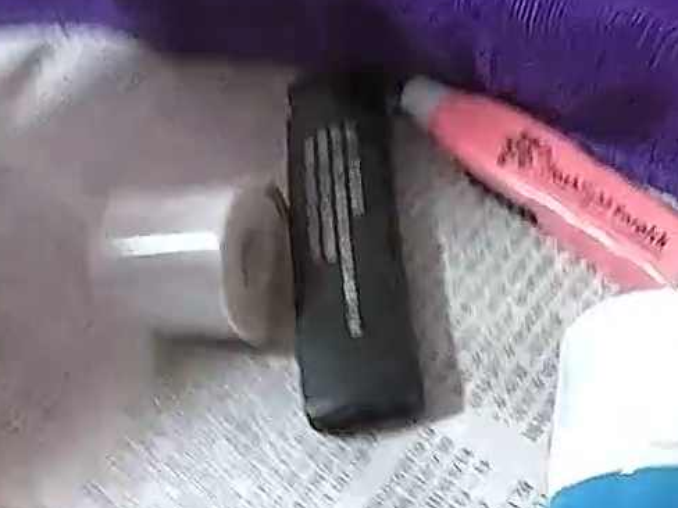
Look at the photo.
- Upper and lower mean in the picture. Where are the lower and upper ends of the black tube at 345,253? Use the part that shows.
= 363,433 and 337,74
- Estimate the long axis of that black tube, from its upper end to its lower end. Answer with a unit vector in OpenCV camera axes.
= (0.06, 0.82, -0.57)
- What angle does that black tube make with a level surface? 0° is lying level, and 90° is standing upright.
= 4 deg
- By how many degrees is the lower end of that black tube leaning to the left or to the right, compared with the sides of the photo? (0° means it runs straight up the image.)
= 4 deg to the right
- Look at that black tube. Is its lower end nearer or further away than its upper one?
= nearer
